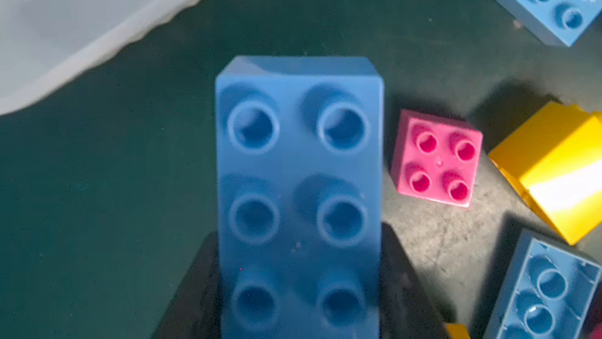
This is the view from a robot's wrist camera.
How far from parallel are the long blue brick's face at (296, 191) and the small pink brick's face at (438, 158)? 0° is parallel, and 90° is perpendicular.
3 degrees

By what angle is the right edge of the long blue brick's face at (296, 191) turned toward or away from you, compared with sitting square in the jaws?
Toward by 2 degrees

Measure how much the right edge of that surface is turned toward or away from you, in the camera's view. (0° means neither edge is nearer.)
Toward by 1 degree

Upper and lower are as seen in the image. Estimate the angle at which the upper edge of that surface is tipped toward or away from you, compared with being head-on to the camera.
Toward by 22 degrees

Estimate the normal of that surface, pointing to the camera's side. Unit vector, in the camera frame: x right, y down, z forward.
[-0.01, 0.33, -0.94]

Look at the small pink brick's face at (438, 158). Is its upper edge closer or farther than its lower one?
Closer

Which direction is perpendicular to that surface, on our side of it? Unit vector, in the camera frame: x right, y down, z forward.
[-0.06, 0.30, -0.95]

